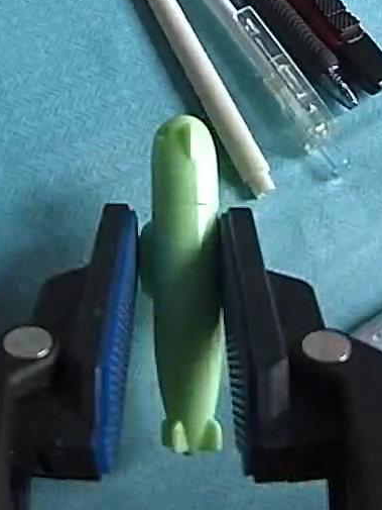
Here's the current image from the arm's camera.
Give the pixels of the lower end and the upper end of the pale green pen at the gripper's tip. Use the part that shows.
x=192, y=453 and x=177, y=115

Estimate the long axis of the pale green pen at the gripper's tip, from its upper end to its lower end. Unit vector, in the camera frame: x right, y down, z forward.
x=0.05, y=1.00, z=-0.05

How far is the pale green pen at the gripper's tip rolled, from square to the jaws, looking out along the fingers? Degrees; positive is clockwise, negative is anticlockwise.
-3

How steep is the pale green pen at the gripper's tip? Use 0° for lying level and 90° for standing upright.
14°

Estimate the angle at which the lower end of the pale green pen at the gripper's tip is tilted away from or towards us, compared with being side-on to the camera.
0°

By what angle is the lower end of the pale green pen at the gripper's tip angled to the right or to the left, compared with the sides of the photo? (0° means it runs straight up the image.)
3° right

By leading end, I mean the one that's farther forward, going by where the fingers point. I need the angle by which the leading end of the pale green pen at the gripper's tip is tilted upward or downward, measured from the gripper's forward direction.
55° up

